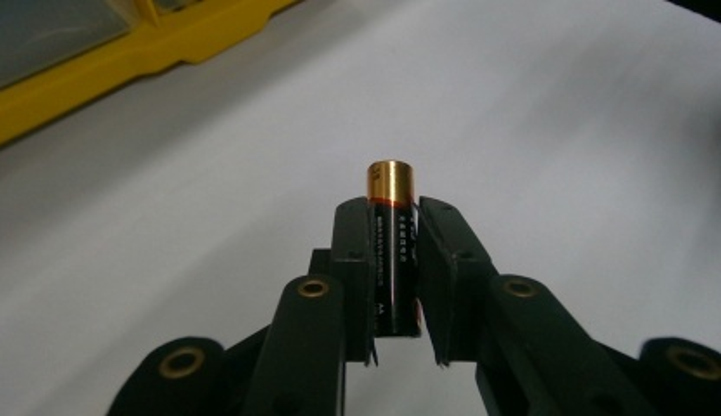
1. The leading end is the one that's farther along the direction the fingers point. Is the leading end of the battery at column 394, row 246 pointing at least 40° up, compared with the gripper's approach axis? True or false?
true
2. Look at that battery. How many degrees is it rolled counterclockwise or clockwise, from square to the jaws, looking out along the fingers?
counterclockwise by 2°
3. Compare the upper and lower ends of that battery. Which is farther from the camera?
upper
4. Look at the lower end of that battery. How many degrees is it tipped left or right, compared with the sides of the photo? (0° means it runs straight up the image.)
right by 3°
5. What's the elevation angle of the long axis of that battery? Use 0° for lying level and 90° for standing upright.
12°
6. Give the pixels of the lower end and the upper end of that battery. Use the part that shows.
column 399, row 335 and column 389, row 160
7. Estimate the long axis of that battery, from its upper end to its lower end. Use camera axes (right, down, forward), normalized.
x=0.03, y=0.95, z=-0.30
